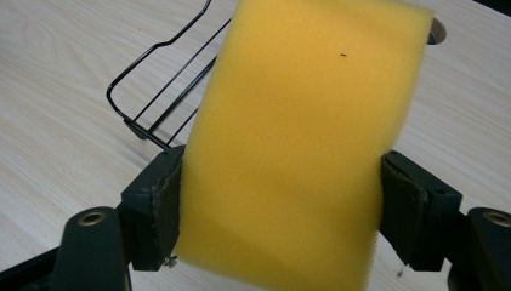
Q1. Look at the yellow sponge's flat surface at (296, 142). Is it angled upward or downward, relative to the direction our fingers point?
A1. up

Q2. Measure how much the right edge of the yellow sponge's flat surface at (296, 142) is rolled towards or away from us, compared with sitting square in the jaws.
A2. towards by 1 degree

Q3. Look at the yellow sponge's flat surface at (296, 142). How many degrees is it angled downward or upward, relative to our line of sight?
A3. up by 4 degrees

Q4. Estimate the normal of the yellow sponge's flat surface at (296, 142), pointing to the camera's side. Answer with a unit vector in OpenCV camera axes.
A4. [0.00, -0.05, -1.00]

